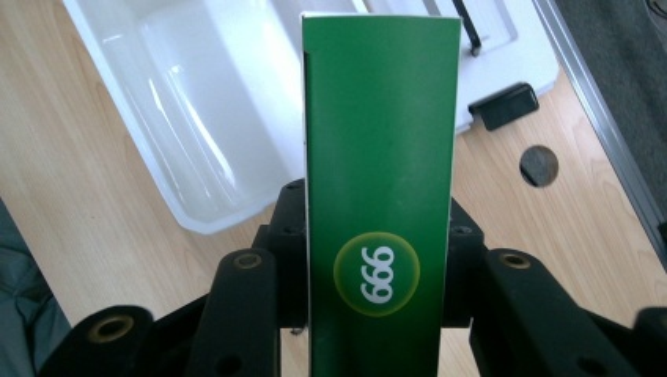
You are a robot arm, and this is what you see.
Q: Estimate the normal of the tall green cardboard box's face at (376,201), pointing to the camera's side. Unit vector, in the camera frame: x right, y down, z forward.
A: [0.01, 0.22, -0.98]
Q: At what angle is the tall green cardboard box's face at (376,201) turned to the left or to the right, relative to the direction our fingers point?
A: 0°.
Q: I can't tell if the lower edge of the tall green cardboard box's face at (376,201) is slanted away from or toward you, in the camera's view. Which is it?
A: Away from me.
